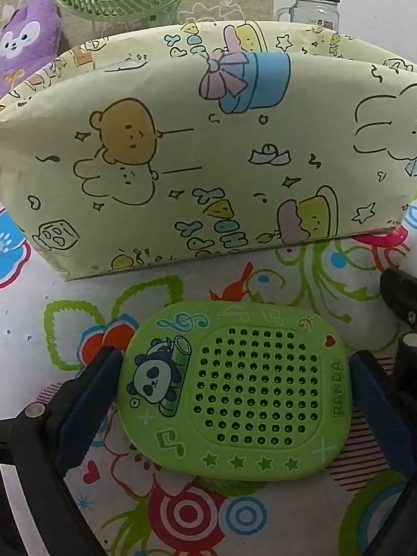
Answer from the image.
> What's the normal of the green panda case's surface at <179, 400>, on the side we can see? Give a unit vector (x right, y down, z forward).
(-0.06, -0.60, -0.80)
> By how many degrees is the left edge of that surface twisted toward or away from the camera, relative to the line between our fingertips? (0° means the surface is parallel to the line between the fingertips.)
0°
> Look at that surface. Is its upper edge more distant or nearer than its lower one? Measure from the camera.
more distant
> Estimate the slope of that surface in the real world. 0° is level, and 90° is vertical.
3°
